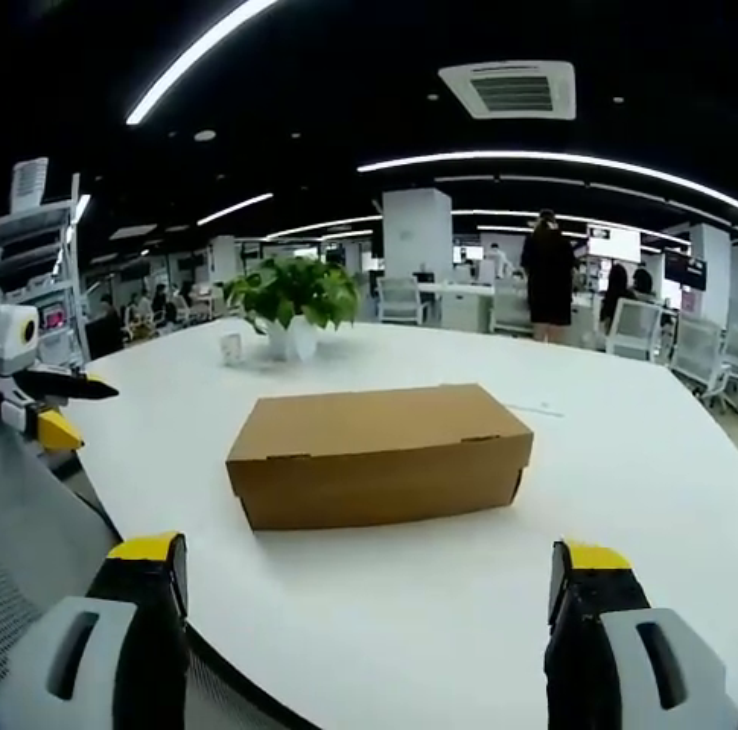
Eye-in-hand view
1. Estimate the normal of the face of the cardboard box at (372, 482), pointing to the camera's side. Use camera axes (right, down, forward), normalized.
x=0.10, y=0.31, z=-0.95
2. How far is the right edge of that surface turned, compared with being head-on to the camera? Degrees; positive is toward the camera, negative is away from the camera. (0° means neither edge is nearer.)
-8
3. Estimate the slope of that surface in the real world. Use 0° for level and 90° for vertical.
89°.
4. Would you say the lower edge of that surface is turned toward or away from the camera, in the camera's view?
Away.
